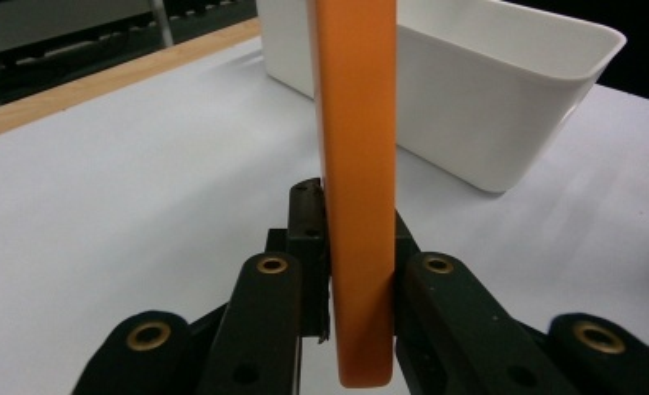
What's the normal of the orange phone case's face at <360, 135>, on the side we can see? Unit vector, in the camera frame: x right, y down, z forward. (0.04, 0.34, -0.94)
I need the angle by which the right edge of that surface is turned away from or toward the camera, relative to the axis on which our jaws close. toward by 1°
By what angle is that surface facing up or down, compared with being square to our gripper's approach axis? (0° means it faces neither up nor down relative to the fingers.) down by 2°
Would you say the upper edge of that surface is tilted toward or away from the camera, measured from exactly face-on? toward
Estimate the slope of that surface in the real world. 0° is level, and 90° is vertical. 64°
